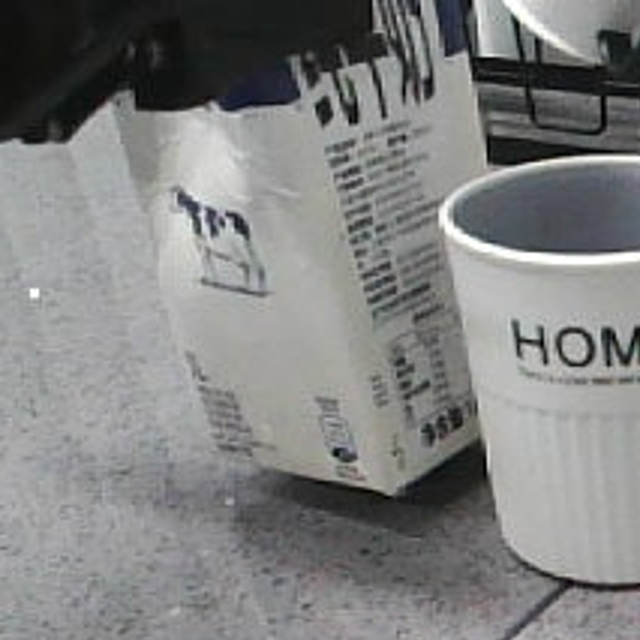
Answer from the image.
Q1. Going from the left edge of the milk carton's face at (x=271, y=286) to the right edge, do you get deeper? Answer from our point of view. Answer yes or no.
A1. no

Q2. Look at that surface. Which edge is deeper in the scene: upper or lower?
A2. lower

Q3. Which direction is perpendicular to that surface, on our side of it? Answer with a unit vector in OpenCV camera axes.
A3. (-0.70, 0.38, -0.60)

